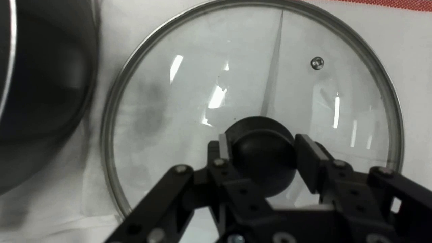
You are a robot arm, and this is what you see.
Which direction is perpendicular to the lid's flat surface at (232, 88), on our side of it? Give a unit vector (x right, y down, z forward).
(-0.01, 0.08, -1.00)
